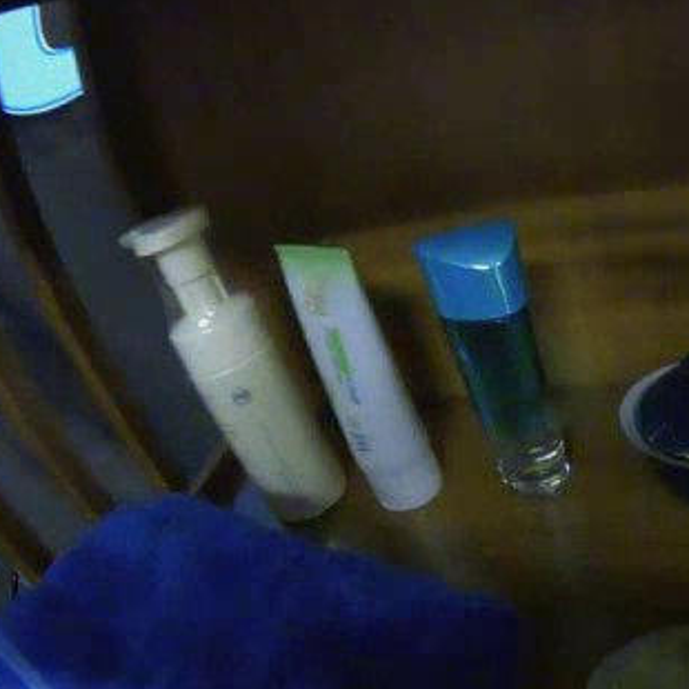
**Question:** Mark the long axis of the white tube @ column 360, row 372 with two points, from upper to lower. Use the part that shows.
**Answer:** column 307, row 236 and column 421, row 507

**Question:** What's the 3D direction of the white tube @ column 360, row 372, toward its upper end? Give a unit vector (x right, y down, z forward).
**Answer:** [-0.34, -0.88, -0.33]

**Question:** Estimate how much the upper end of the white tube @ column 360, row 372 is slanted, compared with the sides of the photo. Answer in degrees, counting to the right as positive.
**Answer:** -23

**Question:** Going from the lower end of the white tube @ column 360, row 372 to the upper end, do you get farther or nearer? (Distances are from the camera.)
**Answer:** nearer

